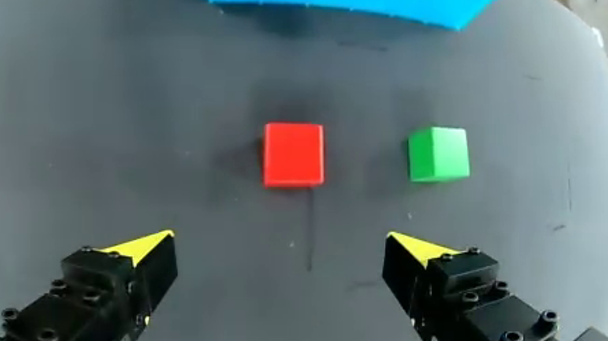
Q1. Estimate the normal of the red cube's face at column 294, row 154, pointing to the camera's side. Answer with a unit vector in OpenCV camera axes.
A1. (0.16, -0.10, -0.98)

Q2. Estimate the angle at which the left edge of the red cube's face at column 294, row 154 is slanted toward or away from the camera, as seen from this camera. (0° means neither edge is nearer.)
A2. toward by 8°

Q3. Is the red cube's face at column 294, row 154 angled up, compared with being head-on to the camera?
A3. yep

